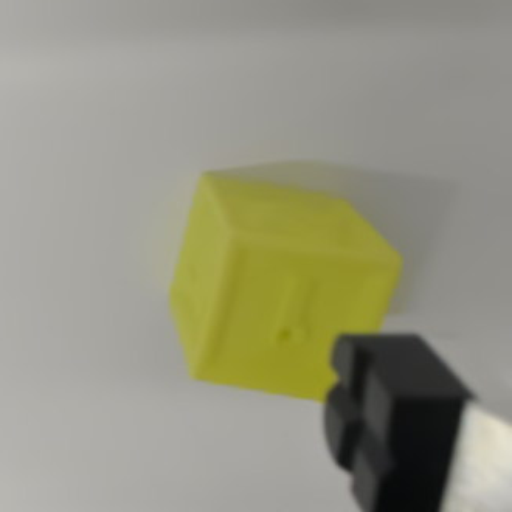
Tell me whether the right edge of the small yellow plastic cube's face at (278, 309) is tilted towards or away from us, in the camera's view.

away from us

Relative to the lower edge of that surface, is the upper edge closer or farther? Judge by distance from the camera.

closer

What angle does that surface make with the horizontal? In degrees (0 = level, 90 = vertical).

2 degrees

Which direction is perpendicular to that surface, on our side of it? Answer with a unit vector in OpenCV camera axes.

x=0.24, y=0.46, z=-0.86

